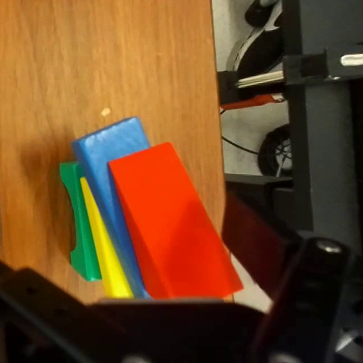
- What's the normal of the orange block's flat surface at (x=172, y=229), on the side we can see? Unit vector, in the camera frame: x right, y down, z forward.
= (0.27, -0.27, -0.92)
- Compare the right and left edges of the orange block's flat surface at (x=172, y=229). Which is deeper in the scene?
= Right
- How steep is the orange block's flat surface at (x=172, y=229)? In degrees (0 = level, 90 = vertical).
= 22 degrees
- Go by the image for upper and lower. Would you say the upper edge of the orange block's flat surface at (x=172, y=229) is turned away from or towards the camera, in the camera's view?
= Away
